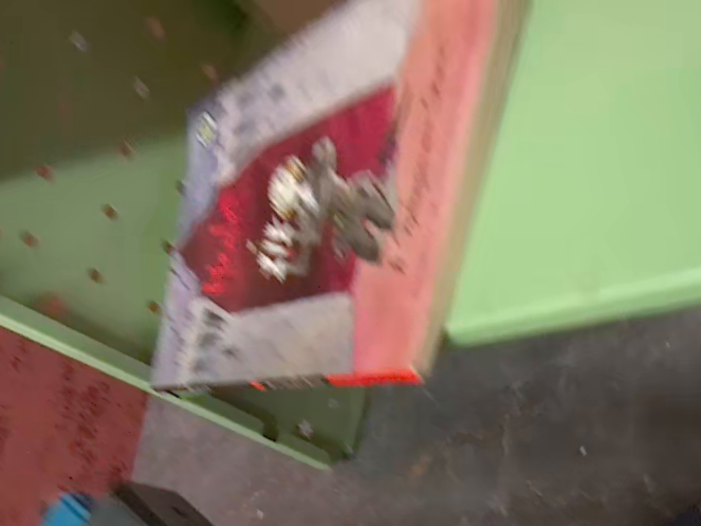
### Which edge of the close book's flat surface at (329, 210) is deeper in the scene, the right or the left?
left

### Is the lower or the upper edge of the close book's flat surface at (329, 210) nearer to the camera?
lower

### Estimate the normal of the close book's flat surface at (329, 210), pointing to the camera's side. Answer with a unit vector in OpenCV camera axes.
(-0.74, -0.42, -0.52)

